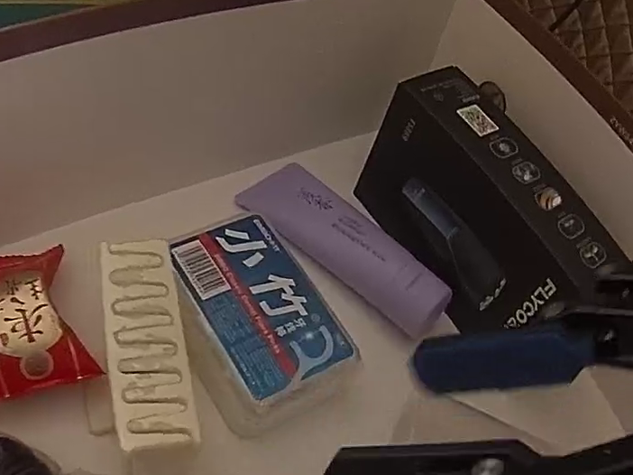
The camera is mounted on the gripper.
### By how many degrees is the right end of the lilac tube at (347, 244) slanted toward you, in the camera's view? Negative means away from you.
24

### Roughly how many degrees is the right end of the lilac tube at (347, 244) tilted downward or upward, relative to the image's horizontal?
40 deg downward

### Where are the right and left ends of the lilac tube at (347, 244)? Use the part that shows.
(437, 323) and (254, 169)

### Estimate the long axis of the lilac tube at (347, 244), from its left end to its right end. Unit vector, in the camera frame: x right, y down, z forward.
(0.70, 0.57, -0.44)

